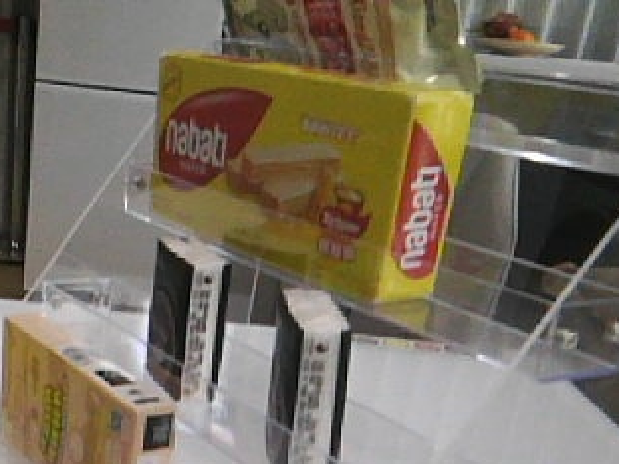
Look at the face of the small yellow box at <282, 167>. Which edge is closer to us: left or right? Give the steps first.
Normal (right, down, forward): (-0.73, 0.04, -0.68)
Result: right
